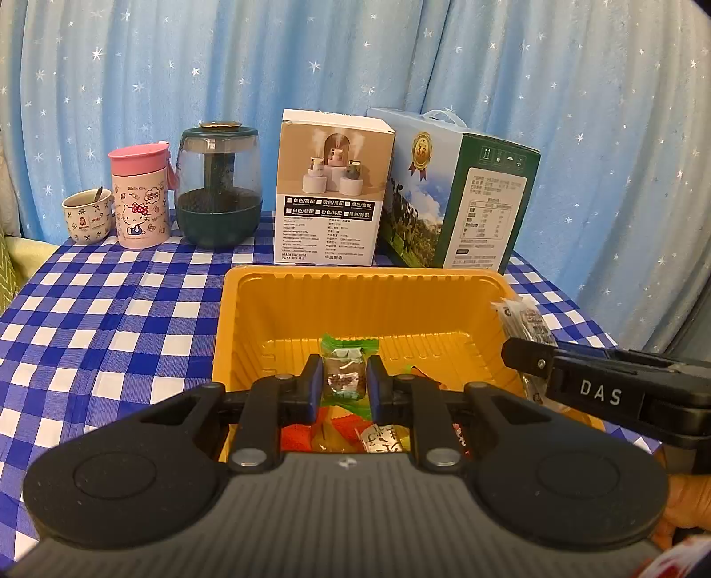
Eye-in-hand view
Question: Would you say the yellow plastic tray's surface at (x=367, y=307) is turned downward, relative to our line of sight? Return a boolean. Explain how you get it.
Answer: Normal (right, down, forward): (0.23, 0.43, -0.87)
Result: true

